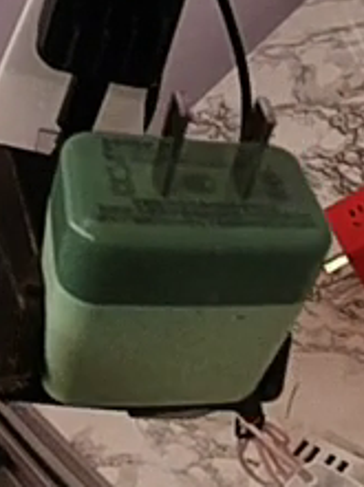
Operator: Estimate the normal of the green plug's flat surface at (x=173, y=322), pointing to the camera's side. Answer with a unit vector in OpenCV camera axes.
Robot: x=0.20, y=0.68, z=-0.70
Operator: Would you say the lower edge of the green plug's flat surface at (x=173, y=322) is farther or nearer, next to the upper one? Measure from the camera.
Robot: farther
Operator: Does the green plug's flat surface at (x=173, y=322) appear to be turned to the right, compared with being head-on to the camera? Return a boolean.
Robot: true
